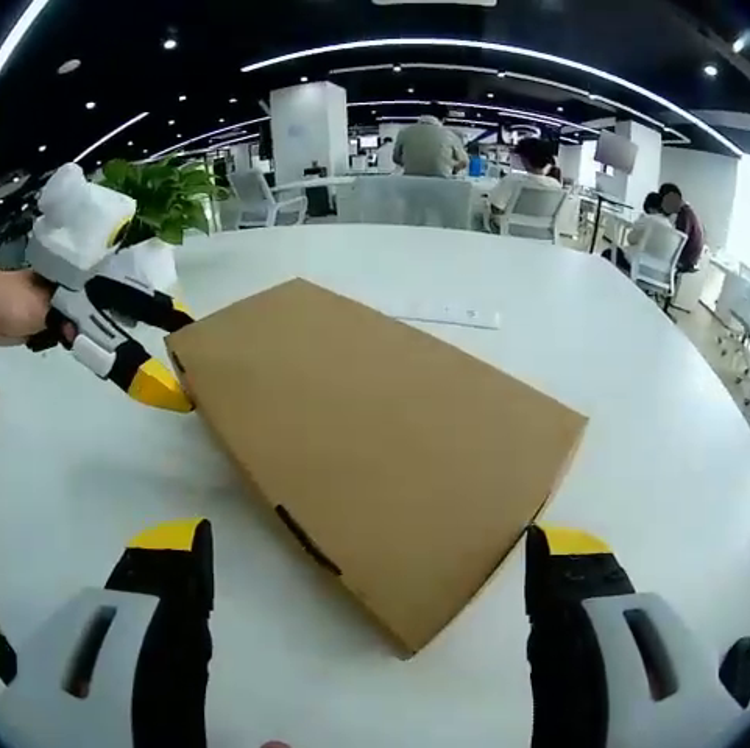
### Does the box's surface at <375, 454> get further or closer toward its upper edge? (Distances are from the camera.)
further

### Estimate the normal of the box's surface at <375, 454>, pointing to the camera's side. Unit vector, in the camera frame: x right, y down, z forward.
[-0.03, -0.80, -0.59]

